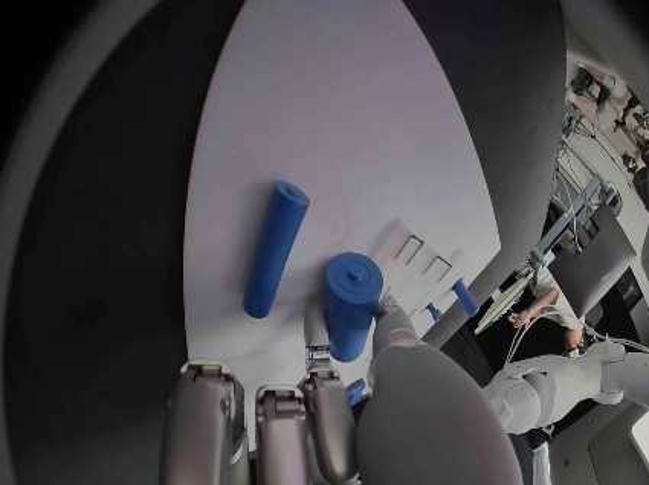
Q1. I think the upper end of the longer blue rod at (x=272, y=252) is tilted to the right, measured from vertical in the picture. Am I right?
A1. Yes

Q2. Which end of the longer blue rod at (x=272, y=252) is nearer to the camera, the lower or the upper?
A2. The upper end

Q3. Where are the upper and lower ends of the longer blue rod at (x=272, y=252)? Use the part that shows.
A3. (x=295, y=186) and (x=254, y=318)

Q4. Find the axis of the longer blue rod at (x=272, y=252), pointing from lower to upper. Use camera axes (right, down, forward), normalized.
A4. [0.46, -0.81, -0.37]

